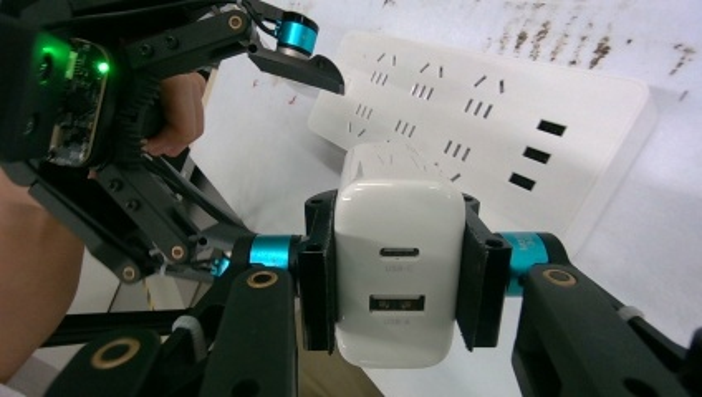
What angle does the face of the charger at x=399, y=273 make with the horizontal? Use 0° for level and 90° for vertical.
51 degrees
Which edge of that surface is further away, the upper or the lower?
the lower edge
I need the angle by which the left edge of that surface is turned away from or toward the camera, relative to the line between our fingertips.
1 degree away from the camera
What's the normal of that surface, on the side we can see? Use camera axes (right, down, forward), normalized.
[-0.01, 0.29, -0.96]
